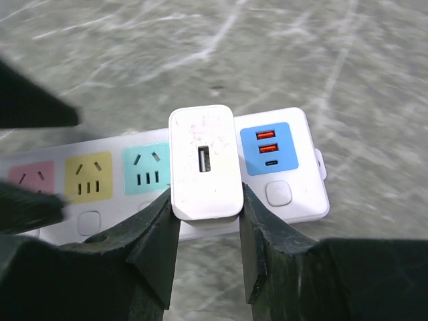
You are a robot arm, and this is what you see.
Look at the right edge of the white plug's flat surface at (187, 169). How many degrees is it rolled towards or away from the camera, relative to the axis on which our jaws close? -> towards by 1 degree
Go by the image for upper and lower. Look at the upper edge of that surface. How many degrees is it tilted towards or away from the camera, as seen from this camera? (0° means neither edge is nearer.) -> away by 17 degrees
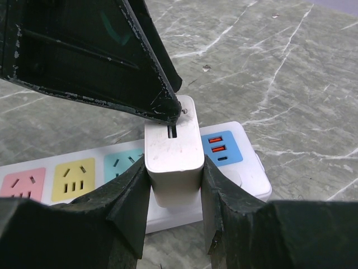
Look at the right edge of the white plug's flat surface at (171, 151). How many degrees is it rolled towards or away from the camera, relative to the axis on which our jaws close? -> 0 degrees
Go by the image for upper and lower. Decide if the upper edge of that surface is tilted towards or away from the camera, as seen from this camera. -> away
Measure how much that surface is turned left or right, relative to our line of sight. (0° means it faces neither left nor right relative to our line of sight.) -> left by 4 degrees
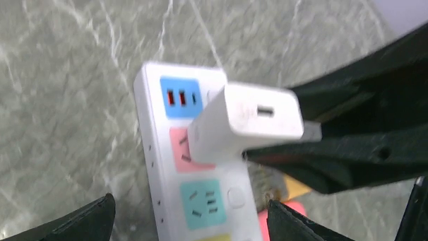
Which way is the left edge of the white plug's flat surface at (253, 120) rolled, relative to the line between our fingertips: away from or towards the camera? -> towards
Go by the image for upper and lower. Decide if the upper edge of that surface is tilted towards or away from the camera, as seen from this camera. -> away
